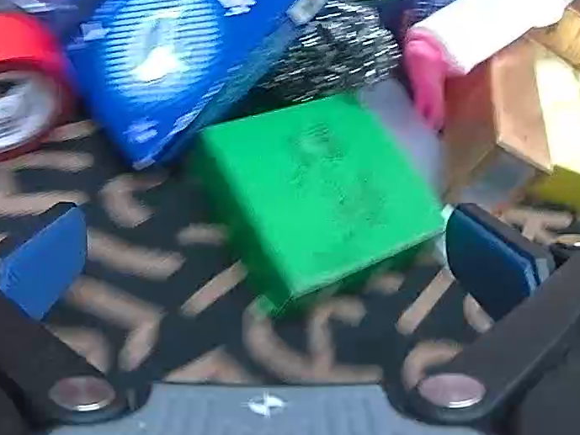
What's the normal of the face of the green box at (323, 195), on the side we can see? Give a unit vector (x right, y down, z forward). x=0.28, y=-0.51, z=-0.82
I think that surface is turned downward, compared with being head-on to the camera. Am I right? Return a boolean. False
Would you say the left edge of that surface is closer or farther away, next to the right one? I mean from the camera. Closer.
